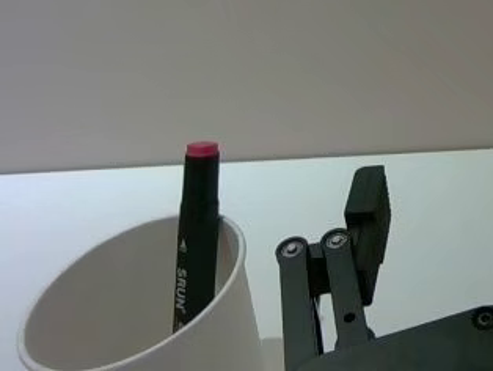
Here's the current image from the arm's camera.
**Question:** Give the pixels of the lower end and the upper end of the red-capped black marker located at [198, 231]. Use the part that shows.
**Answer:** [193, 328] and [202, 142]

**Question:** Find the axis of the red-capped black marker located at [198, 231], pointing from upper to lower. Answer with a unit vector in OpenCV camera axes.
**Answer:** [0.01, 0.97, 0.23]

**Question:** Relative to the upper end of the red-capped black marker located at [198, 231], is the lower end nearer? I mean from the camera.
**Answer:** no

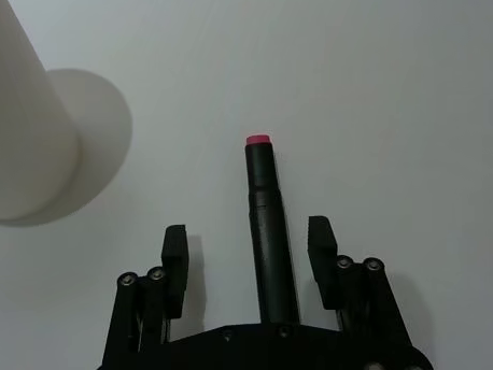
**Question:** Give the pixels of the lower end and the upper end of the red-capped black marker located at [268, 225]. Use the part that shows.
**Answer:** [280, 325] and [257, 135]

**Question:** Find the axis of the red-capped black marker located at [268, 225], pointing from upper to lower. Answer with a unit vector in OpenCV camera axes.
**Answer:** [0.09, 0.93, -0.35]

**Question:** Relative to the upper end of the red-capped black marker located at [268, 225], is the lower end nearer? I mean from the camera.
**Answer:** yes

